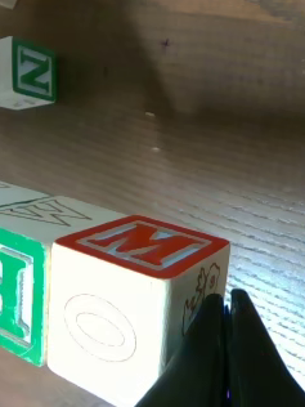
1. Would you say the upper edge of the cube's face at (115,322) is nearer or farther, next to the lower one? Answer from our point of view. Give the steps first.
Normal (right, down, forward): x=-0.53, y=0.13, z=-0.84
Result: Nearer
